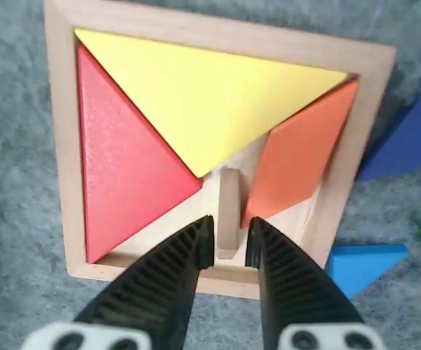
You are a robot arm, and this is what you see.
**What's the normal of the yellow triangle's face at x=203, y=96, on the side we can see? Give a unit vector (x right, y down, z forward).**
(-0.11, 0.42, -0.90)

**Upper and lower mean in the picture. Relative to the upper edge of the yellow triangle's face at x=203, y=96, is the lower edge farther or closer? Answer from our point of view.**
Farther

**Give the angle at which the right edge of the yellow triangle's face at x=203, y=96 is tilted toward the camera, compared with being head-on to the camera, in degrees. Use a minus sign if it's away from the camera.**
8

